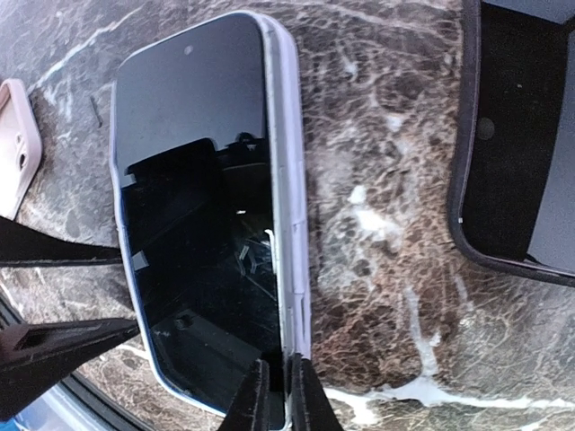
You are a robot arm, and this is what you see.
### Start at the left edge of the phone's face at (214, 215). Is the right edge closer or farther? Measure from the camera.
Closer

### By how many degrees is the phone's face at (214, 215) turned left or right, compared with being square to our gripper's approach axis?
Left by 25 degrees

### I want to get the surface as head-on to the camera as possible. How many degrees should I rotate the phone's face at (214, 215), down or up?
Turn it up by 15 degrees

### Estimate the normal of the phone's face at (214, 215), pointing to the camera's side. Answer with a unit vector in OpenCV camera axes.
(-0.39, 0.21, -0.90)

